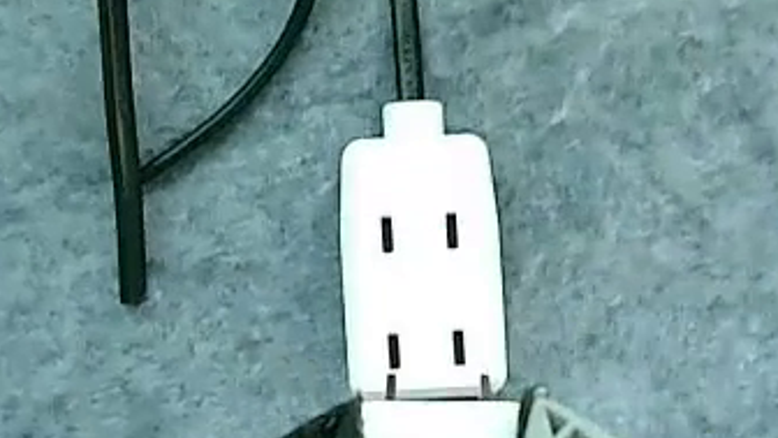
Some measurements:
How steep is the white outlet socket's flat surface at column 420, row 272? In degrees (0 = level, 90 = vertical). 4°.
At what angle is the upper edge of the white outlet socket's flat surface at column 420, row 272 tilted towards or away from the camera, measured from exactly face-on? 1° away.
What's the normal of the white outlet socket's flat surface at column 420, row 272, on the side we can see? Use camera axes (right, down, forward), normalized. [-0.02, -0.07, -1.00]
